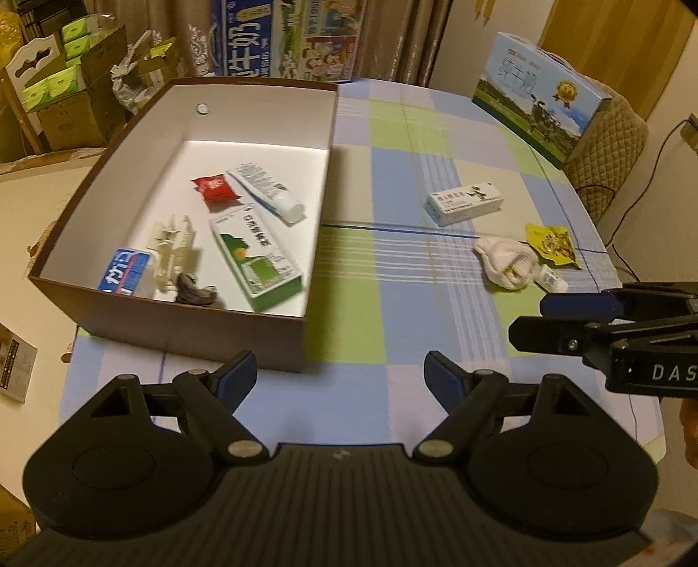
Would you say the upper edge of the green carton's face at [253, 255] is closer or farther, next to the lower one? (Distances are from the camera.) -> Farther
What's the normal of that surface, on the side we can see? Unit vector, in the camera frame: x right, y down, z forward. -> x=0.14, y=-0.52, z=-0.84
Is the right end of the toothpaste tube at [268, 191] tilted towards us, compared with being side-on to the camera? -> Yes
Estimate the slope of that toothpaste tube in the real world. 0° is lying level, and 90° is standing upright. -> 8°
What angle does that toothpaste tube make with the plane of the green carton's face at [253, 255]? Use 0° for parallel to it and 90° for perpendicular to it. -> 7°
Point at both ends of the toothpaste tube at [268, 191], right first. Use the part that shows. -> [301, 220] and [234, 162]
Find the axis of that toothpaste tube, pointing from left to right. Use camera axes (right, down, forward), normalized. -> x=0.67, y=0.62, z=-0.42
